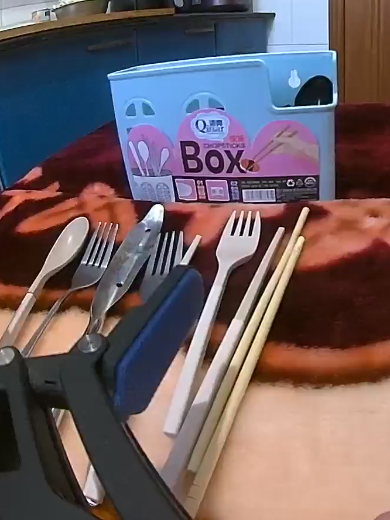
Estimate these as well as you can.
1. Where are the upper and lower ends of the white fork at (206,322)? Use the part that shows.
(250,208) and (169,435)
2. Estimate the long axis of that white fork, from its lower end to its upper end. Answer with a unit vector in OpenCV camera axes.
x=0.33, y=-0.60, z=0.73
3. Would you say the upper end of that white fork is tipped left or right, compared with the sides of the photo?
Right
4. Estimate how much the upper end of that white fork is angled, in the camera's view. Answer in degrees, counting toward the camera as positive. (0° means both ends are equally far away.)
-44
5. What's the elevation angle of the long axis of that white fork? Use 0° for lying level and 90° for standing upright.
0°
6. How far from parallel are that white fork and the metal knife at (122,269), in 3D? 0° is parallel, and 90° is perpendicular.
4°
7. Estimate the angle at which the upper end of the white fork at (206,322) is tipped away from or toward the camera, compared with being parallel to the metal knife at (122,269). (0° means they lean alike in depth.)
0°
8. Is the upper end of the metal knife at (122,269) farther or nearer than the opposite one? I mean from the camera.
Farther
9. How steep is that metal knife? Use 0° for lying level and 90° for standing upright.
2°
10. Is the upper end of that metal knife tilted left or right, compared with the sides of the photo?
Right
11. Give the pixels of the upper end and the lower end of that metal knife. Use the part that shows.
(162,206) and (87,334)
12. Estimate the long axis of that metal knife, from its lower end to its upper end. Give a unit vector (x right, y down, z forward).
x=0.27, y=-0.63, z=0.73
